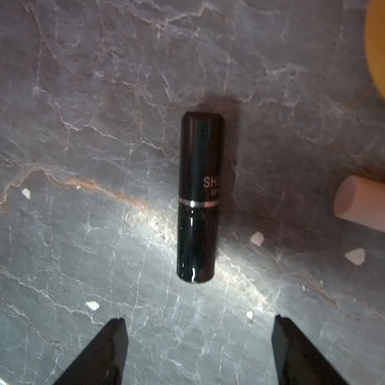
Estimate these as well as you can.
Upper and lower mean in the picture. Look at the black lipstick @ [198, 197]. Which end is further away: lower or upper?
lower
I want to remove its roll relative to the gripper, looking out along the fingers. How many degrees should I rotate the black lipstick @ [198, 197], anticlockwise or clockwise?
turn it anticlockwise by 4°
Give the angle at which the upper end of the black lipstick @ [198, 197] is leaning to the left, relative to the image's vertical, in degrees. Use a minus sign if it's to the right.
-4
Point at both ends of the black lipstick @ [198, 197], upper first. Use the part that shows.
[205, 111] and [192, 283]
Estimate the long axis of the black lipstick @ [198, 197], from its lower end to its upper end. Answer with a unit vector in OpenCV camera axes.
[0.07, -0.97, -0.23]
